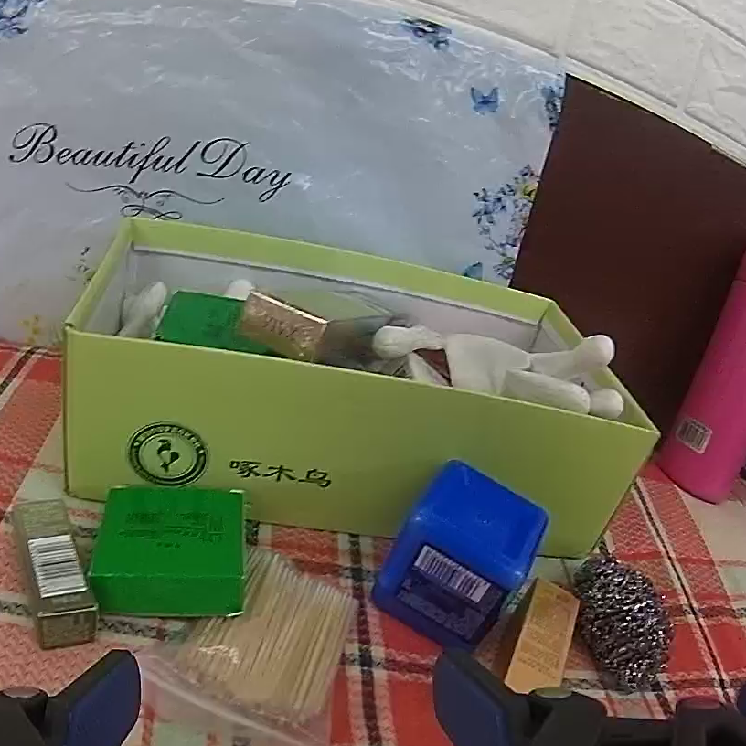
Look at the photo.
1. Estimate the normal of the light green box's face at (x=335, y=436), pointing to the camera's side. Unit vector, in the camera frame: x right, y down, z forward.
(0.13, 0.51, -0.85)
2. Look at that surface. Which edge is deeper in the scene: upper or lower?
The lower edge.
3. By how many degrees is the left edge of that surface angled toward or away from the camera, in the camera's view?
6° toward the camera.
